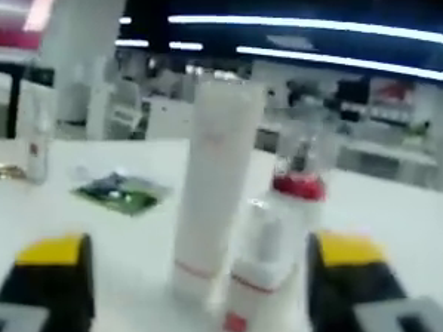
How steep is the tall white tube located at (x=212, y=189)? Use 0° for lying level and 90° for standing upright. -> 87°
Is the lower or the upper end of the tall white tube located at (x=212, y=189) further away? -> Lower
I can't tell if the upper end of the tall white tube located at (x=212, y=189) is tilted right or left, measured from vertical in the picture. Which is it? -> Right
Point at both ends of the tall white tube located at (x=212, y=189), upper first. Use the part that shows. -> (x=234, y=79) and (x=187, y=298)
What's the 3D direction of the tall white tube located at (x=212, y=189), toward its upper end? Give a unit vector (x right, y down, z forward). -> [0.20, -0.96, -0.17]
